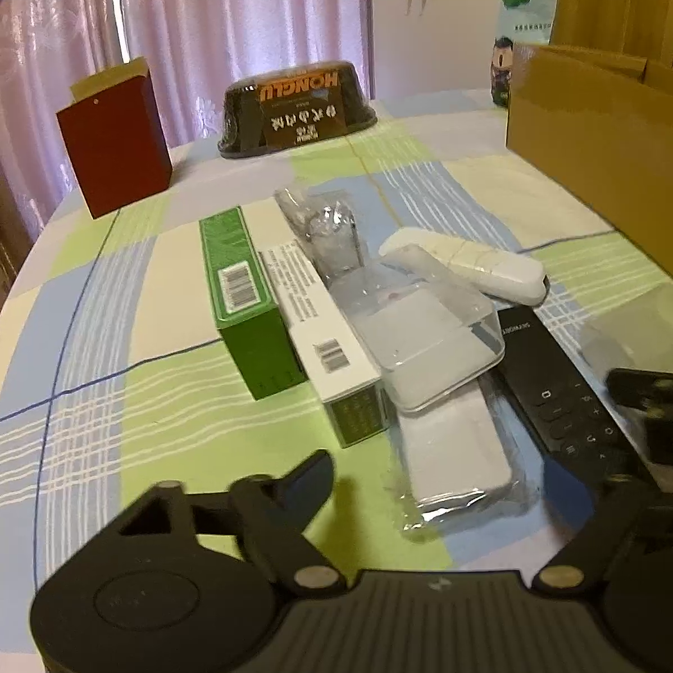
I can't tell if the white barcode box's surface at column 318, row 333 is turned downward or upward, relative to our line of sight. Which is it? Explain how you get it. Normal (right, down, forward): (-0.16, -0.69, -0.70)
Result: Upward.
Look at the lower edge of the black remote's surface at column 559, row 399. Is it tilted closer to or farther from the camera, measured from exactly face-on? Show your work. Normal (right, down, forward): (-0.18, -0.69, -0.70)
Result: Closer to the camera.
